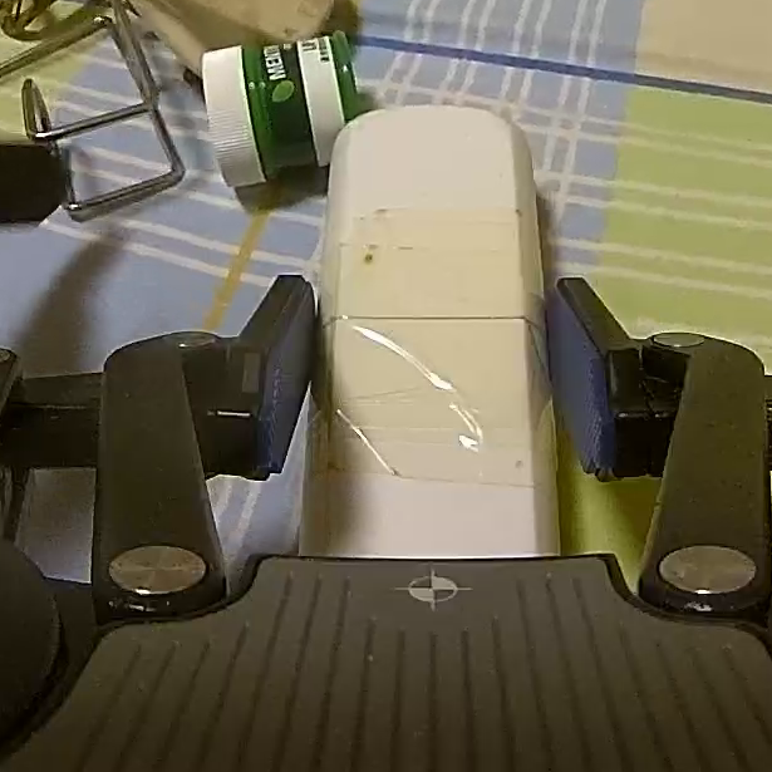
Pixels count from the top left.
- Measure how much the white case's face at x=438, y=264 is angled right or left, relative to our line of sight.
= 1 degree left
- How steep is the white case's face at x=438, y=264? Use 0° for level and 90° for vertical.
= 2 degrees
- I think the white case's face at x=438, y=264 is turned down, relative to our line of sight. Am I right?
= nope
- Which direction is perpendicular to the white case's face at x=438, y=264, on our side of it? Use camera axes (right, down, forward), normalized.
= [-0.06, -0.42, -0.91]
